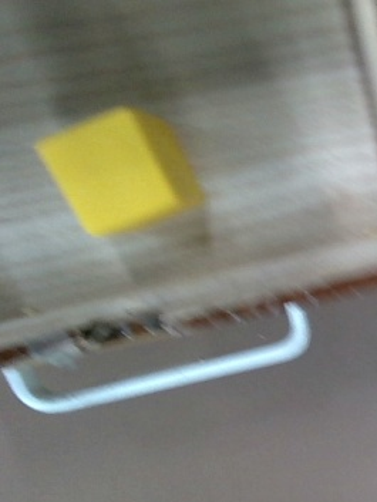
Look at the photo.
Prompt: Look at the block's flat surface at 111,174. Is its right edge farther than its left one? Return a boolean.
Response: False

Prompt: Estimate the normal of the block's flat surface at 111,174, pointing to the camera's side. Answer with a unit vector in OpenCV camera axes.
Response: (-0.31, 0.15, -0.94)

